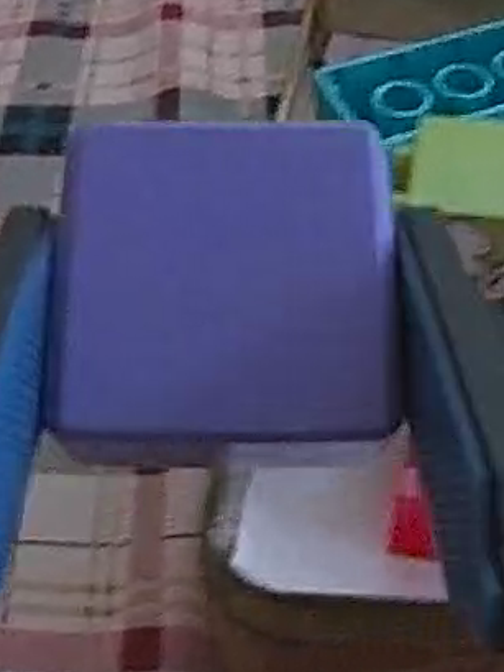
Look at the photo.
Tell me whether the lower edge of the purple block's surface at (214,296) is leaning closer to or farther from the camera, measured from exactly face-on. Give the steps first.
Normal (right, down, forward): x=-0.04, y=-0.27, z=-0.96
Result: closer to the camera
